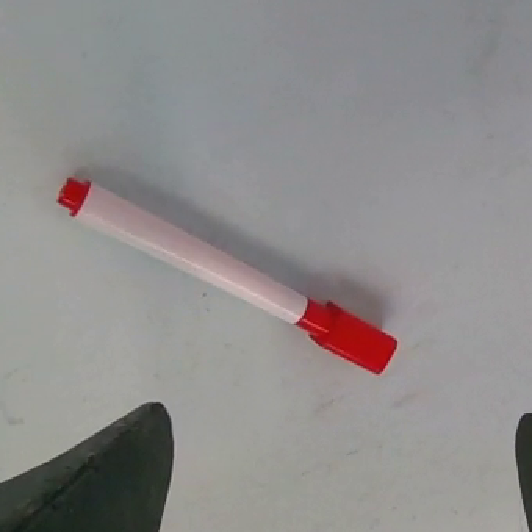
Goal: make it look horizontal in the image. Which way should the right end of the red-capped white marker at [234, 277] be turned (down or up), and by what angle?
Turn it up by 27°.
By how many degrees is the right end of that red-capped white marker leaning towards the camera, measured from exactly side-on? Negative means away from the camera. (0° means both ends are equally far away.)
-19
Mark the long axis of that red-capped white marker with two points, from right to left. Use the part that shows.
[391, 358] and [62, 188]
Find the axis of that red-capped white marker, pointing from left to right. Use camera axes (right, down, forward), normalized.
(0.83, 0.44, 0.34)
